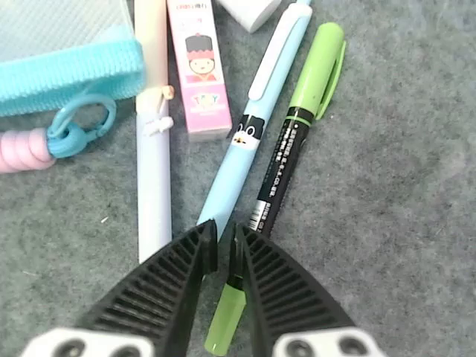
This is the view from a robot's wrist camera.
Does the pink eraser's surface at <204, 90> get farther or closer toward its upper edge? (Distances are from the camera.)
farther
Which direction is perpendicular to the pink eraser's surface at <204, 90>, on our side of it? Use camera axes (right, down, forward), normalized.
(0.11, -0.10, -0.99)
